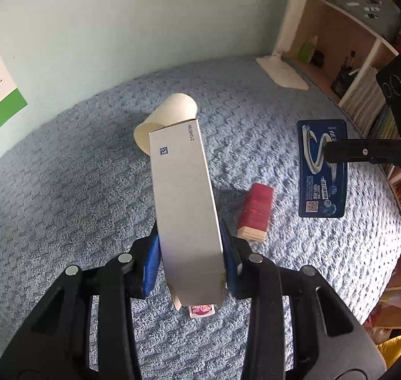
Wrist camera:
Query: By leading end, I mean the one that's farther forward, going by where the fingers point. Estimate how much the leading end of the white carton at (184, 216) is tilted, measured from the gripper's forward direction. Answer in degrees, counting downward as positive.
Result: -56
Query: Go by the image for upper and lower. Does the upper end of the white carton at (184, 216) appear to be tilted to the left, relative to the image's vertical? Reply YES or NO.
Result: YES
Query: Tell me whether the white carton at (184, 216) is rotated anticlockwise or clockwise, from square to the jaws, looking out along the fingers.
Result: anticlockwise
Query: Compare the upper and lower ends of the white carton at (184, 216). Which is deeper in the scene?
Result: upper
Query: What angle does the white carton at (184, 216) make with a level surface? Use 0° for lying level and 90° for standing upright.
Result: 6°
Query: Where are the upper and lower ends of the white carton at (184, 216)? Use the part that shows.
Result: (166, 123) and (204, 308)
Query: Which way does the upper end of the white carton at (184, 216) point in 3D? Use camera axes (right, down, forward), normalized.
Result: x=-0.22, y=-0.94, z=0.26
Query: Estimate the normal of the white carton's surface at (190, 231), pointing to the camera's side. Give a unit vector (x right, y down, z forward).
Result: x=-0.15, y=-0.28, z=-0.95
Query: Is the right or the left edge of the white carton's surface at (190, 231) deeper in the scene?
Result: left
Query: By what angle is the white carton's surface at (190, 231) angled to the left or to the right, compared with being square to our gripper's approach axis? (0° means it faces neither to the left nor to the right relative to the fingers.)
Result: left by 15°
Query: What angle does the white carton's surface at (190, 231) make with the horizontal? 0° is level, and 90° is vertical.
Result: 14°
